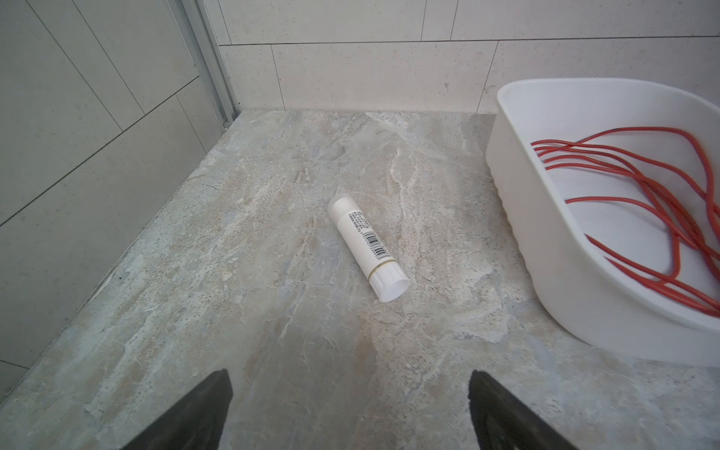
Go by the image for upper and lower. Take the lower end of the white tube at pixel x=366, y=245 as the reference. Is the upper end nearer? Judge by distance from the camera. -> No.
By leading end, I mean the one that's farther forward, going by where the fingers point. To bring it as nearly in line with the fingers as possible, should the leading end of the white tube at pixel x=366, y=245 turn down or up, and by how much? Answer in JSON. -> {"turn": "down", "degrees": 23}
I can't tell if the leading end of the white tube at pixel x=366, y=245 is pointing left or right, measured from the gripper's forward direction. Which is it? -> Left.
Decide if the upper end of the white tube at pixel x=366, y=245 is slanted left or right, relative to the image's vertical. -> Left.
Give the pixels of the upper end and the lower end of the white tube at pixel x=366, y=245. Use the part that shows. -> x=335, y=194 and x=397, y=297
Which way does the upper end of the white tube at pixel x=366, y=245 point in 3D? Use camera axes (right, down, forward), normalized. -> x=-0.44, y=-0.66, z=0.61
